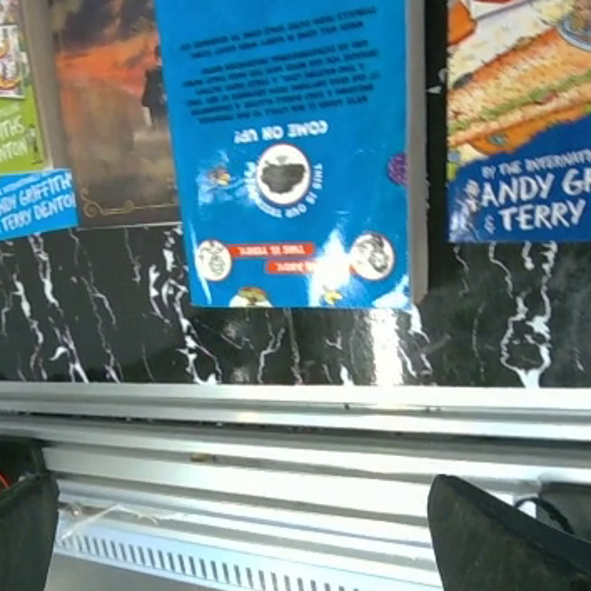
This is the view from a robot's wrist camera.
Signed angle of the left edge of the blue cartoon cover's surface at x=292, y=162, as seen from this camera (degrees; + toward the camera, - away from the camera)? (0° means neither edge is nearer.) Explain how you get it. Normal (right, down, forward): [-0.40, 0.22, -0.89]
Result: -24
